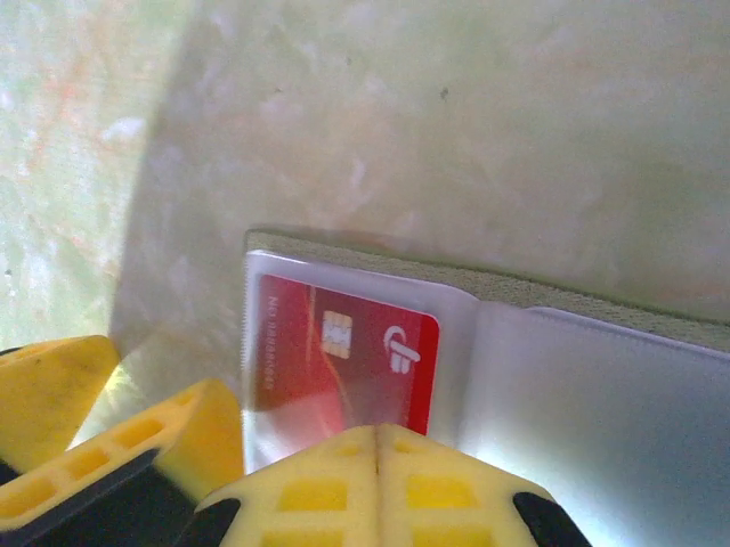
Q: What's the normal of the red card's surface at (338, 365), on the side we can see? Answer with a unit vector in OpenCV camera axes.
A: [-0.54, 0.10, -0.84]
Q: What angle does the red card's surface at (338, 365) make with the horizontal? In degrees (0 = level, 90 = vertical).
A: 1 deg
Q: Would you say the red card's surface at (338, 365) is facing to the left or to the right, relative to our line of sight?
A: left
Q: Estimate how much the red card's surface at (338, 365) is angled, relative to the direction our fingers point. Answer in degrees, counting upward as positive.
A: 19
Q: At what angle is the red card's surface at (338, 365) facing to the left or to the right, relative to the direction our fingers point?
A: 33 deg left
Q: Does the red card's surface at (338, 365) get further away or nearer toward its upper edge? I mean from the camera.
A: nearer
